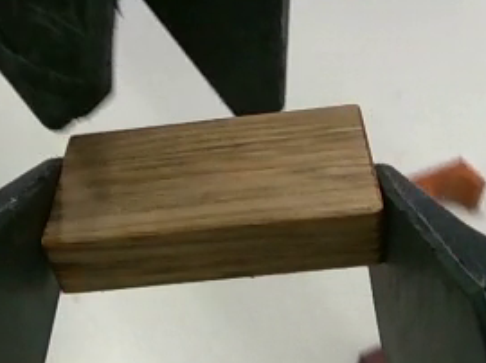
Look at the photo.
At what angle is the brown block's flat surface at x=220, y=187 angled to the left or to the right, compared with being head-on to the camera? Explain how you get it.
Normal (right, down, forward): [-0.11, -0.64, -0.76]
Result: 10 degrees left
